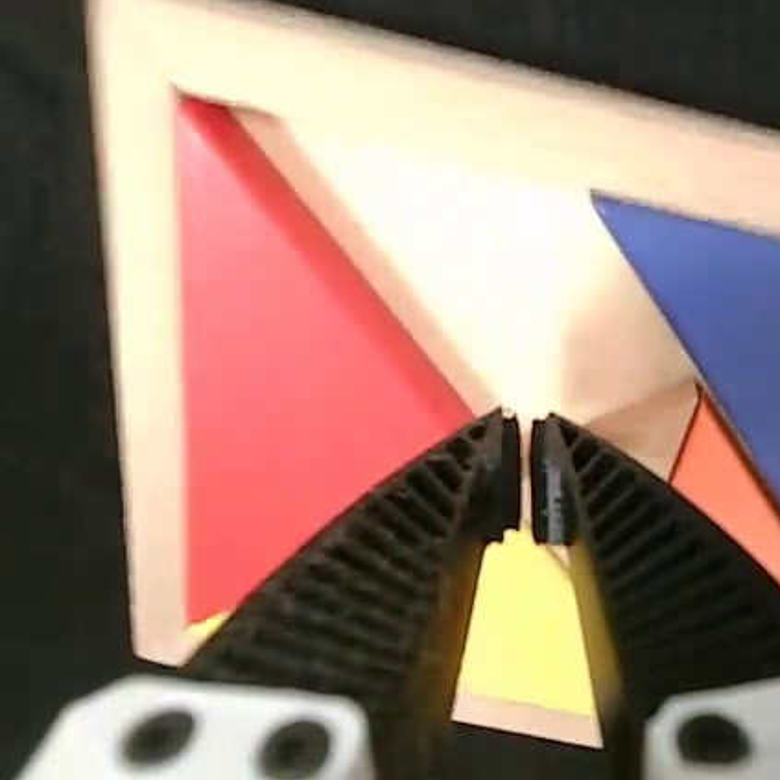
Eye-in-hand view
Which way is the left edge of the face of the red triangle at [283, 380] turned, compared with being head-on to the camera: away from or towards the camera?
away
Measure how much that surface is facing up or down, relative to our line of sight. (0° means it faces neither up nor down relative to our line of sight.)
down by 33 degrees
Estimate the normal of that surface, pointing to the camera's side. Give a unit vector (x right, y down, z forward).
[-0.25, 0.52, -0.81]
